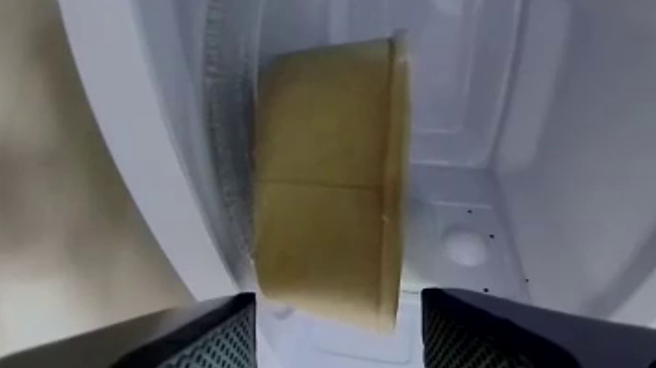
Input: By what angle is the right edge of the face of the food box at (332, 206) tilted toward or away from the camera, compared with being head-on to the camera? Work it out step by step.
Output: Normal (right, down, forward): [-0.32, 0.07, -0.95]
Result: 18 degrees toward
